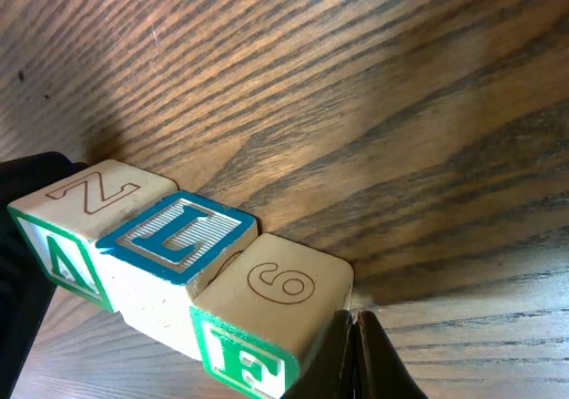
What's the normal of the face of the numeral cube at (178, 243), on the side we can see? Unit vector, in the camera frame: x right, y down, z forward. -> x=0.01, y=-0.80, z=-0.61
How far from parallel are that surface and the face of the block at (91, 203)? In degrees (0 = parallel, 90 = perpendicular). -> 3°.
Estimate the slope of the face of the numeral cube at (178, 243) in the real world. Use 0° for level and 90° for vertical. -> 88°.
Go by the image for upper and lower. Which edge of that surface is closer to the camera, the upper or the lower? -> The lower edge.
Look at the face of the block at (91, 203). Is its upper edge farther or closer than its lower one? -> Farther.
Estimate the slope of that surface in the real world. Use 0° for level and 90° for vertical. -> 88°.
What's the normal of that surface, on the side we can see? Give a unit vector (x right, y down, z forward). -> x=-0.04, y=-0.81, z=-0.59
